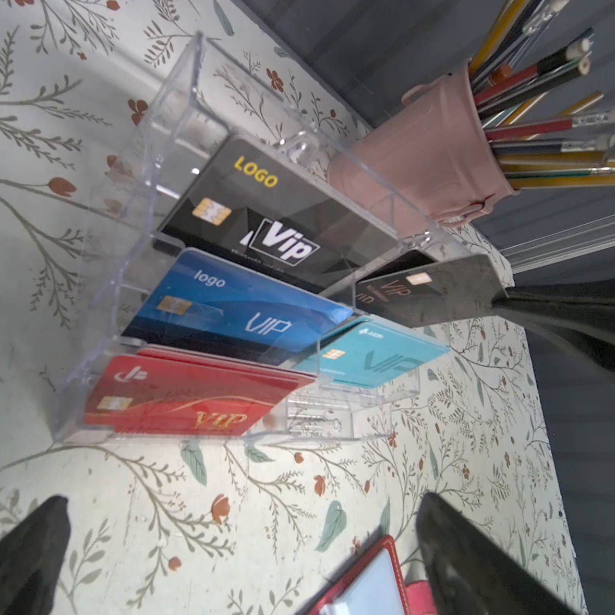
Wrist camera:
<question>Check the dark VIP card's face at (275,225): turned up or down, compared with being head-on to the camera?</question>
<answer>down</answer>
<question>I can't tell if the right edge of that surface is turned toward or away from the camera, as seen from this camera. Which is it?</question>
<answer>away</answer>
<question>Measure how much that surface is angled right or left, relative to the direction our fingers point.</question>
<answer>9 degrees right</answer>
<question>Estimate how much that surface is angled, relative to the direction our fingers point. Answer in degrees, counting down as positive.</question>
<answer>32</answer>
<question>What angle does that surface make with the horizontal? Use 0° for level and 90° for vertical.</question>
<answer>74 degrees</answer>
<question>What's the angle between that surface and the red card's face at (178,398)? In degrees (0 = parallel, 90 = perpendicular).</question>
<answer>11 degrees</answer>
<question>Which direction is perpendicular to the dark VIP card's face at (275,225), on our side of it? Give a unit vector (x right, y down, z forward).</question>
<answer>[0.24, 0.84, -0.49]</answer>
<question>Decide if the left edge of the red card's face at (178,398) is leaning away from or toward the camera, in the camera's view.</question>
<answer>toward</answer>
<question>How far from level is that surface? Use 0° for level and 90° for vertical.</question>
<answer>63 degrees</answer>
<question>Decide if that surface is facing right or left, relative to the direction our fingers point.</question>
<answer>right</answer>
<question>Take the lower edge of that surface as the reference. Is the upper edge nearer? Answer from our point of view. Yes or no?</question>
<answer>yes</answer>
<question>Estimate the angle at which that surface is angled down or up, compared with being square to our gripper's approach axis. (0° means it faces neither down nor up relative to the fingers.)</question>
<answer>22 degrees down</answer>
